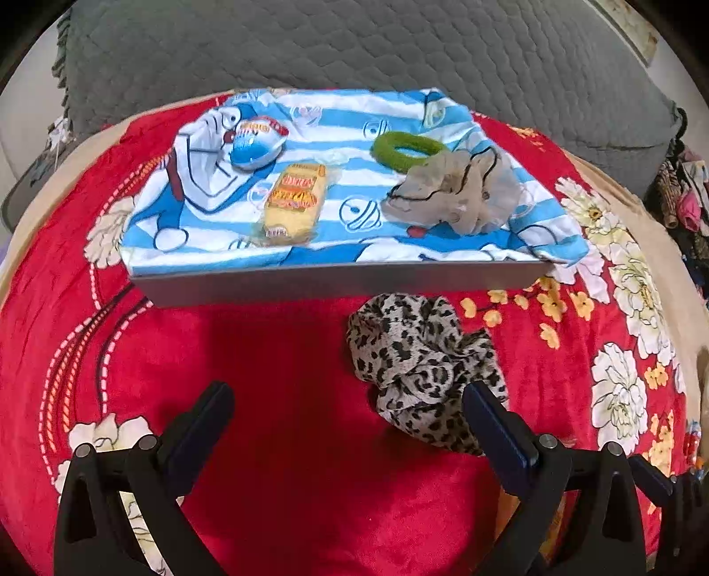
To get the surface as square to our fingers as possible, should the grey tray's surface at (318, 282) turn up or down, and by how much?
Turn it up by 44°
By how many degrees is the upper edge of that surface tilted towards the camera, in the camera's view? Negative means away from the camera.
54
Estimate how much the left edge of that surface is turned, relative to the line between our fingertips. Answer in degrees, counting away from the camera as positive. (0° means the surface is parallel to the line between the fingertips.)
-6
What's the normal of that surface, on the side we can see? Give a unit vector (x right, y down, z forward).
(0.12, 0.82, -0.56)
